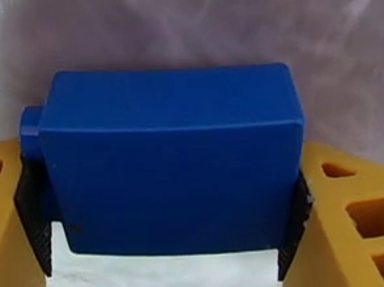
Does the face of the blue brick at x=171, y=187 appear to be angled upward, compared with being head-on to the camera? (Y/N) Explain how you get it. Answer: Normal (right, down, forward): (0.02, 0.64, -0.76)
Result: N
